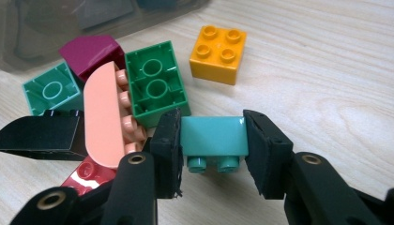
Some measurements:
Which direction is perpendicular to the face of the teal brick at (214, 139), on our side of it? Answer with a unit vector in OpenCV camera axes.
(0.05, -0.35, -0.93)
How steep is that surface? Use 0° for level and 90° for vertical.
9 degrees
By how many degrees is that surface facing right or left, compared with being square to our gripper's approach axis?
right by 3 degrees
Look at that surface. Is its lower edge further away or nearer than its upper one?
nearer
